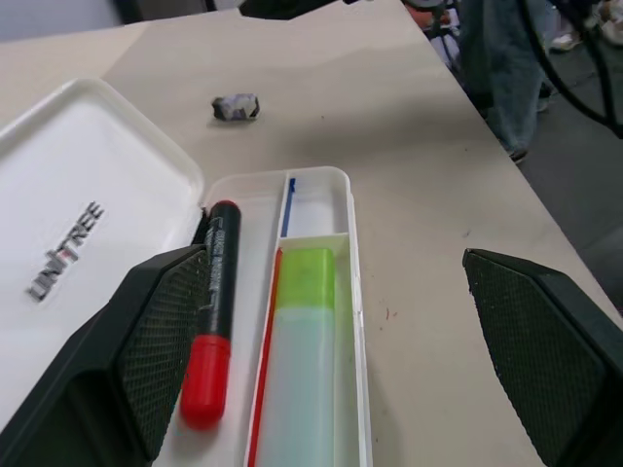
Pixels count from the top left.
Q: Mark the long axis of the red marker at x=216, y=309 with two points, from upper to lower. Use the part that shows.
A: x=228, y=200 and x=202, y=429
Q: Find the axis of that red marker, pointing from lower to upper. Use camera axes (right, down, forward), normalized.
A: (-0.09, -0.68, 0.73)
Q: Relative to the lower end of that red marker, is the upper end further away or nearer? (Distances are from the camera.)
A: further away
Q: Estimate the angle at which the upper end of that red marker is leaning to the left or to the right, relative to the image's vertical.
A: 6 degrees right
